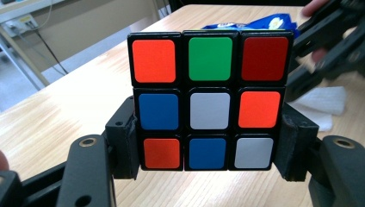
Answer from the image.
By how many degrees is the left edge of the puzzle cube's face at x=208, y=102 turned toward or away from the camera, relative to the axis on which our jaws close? 2 deg away
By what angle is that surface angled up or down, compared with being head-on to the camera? 17 deg down
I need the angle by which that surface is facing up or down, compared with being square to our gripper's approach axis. 0 deg
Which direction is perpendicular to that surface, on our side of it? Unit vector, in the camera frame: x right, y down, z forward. x=-0.04, y=0.30, z=-0.95
